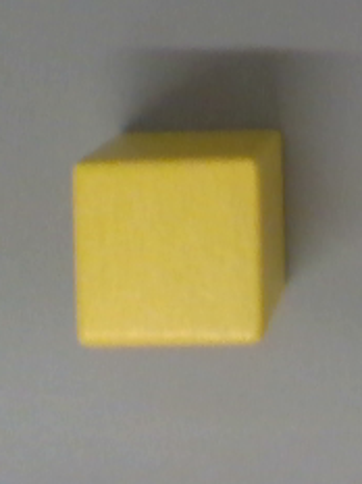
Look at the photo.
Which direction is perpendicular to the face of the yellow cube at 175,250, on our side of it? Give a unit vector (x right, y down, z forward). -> [-0.14, 0.22, -0.97]
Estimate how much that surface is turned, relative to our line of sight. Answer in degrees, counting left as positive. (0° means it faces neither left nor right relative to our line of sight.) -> 8
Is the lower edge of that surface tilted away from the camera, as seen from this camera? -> yes
